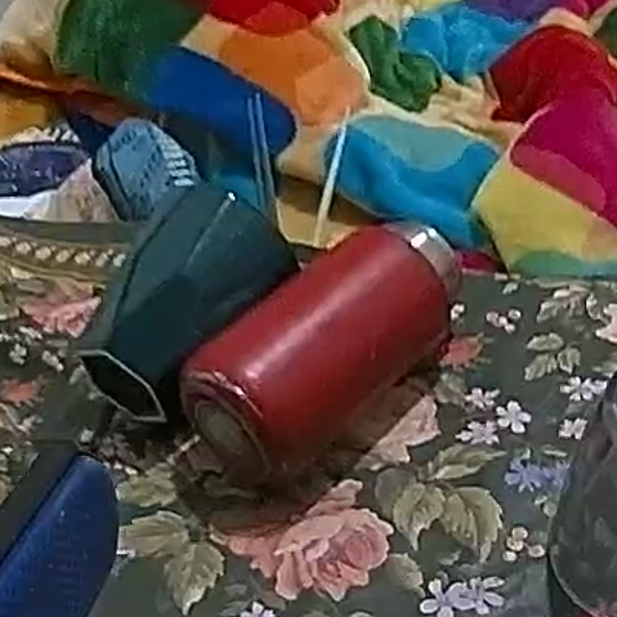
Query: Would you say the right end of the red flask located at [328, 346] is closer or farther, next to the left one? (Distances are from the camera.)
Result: farther
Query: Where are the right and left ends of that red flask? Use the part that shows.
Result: [447, 244] and [210, 449]
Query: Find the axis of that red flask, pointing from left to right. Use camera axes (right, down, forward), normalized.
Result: (0.67, -0.54, 0.50)
